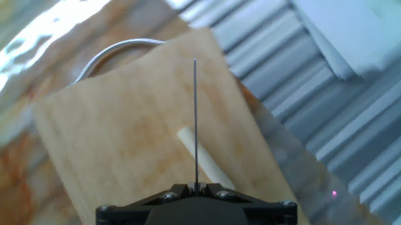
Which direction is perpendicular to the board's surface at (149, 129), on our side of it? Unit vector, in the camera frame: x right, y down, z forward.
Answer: x=0.03, y=-0.02, z=-1.00
